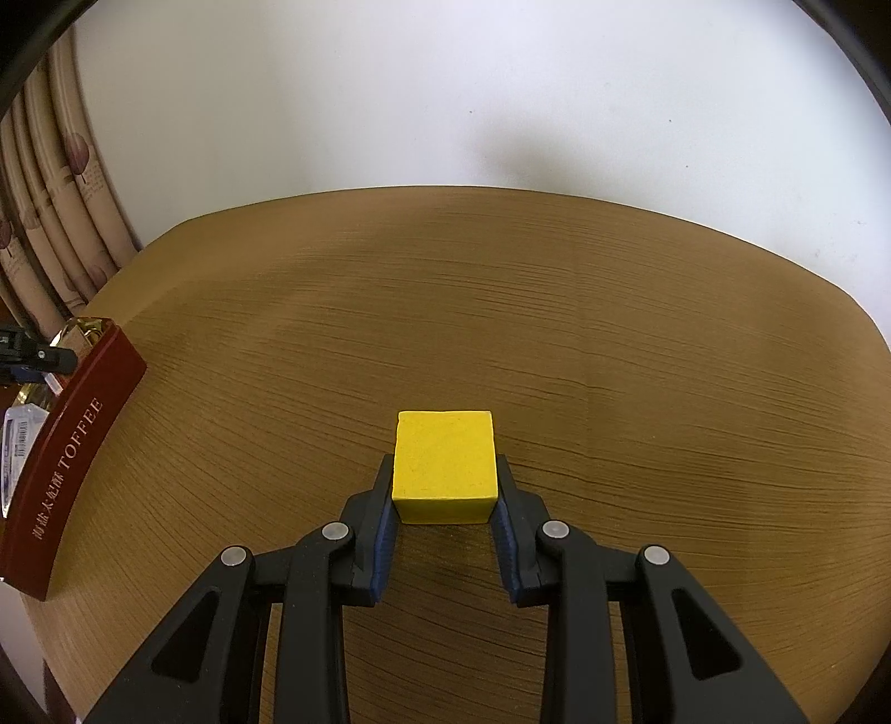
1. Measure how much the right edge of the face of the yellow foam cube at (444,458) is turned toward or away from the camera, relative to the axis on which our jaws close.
0°
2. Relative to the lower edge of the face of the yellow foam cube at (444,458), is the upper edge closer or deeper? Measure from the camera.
deeper
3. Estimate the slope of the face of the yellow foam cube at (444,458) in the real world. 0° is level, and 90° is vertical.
7°
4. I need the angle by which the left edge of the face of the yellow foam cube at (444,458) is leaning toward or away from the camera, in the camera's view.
0°
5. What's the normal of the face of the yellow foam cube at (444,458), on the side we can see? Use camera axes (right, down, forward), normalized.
x=0.01, y=-0.73, z=-0.68
